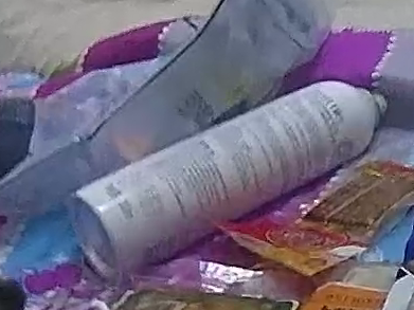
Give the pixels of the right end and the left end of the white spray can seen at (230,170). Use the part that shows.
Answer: (380,96) and (83,251)
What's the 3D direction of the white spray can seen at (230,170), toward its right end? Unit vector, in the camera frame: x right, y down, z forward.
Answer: x=0.79, y=-0.39, z=0.48
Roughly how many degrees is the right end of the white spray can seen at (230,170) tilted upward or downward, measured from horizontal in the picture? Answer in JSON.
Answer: {"direction": "up", "degrees": 28}
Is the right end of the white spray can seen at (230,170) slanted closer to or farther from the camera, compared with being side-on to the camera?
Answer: Farther.
